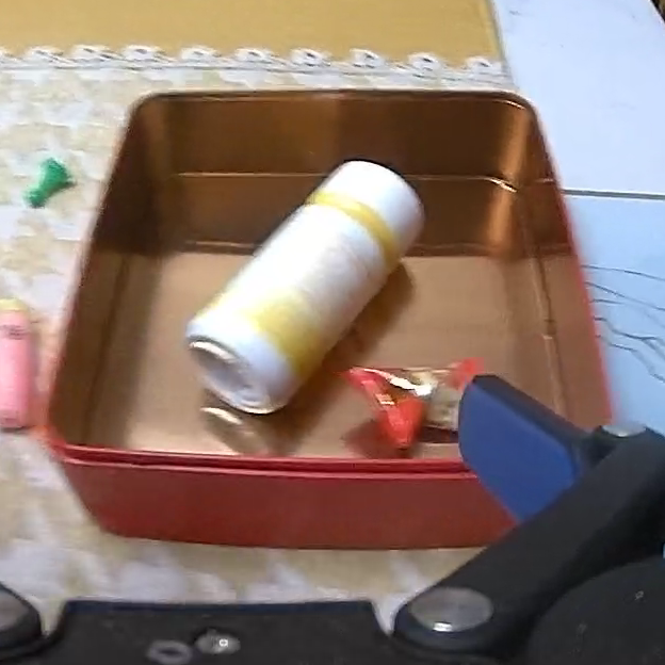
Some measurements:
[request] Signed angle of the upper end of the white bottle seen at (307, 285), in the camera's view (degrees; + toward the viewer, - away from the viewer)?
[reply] -31
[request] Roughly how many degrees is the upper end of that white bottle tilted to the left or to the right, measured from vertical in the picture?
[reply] 39° right
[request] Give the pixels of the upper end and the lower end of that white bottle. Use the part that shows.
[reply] (396, 173) and (217, 396)
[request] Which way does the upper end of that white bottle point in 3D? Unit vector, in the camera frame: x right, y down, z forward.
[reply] x=0.53, y=-0.70, z=0.47
